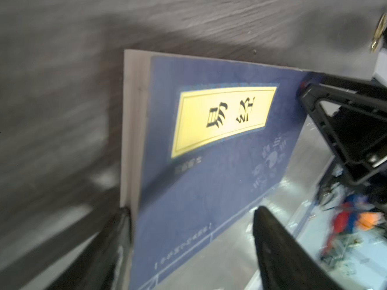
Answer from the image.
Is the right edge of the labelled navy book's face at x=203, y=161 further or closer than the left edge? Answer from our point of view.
Further
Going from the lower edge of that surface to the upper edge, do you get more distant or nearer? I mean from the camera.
Nearer
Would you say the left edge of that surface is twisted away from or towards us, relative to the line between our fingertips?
Towards us
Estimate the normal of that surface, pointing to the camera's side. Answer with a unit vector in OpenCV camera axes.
x=0.66, y=0.43, z=-0.62
